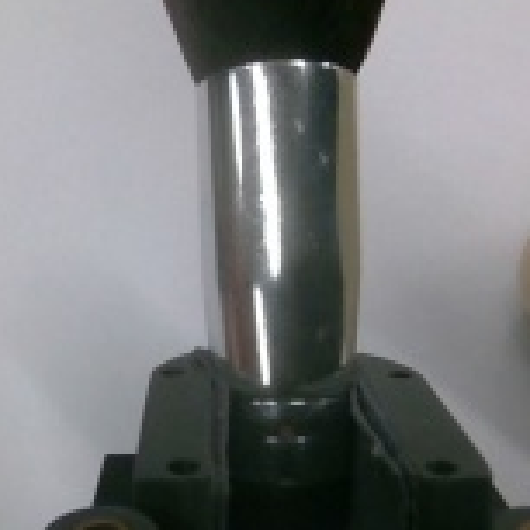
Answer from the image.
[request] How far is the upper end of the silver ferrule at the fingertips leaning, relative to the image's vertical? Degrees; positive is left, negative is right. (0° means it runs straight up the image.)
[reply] 2
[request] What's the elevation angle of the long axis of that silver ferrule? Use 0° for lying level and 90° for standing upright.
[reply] 43 degrees.
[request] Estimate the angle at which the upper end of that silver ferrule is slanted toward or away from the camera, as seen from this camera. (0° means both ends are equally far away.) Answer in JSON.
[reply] {"direction": "none", "degrees": 0}
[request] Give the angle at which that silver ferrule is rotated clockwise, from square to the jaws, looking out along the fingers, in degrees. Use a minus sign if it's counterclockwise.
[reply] -3
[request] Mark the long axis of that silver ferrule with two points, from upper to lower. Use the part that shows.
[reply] <272, 63> and <283, 393>
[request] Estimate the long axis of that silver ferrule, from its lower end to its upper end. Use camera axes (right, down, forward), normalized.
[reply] x=-0.04, y=-1.00, z=-0.03
